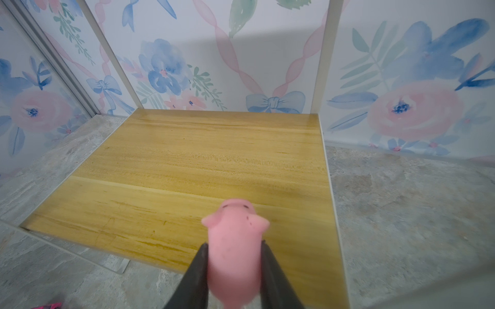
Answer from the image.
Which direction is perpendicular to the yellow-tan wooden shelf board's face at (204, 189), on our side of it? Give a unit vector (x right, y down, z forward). [-0.06, -0.70, -0.72]
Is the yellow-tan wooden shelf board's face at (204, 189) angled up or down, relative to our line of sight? Up
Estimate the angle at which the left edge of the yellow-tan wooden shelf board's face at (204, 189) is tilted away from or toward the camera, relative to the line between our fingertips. Away by 7°
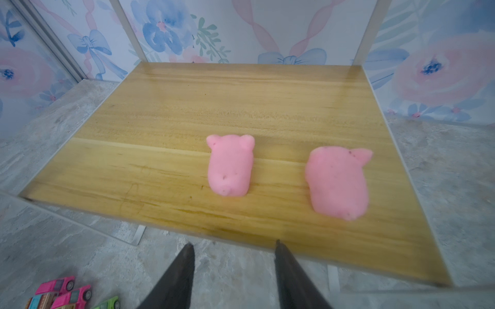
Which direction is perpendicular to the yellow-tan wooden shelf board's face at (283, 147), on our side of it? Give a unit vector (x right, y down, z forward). [-0.03, -0.60, -0.80]
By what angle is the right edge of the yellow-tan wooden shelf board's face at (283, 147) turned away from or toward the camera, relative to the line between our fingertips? Toward by 5°
